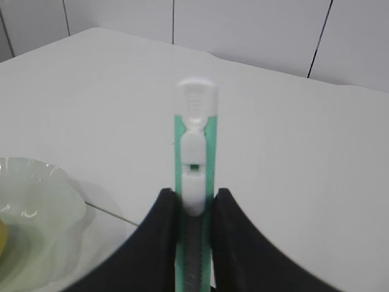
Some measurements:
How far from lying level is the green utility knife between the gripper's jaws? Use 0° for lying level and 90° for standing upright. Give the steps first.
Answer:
Ends: upper x=197, y=77; lower x=193, y=291
Axis, lower to upper (right, down, forward): [0.02, -0.94, -0.33]
Up: [0.04, -0.79, -0.61]
Result: 72 degrees
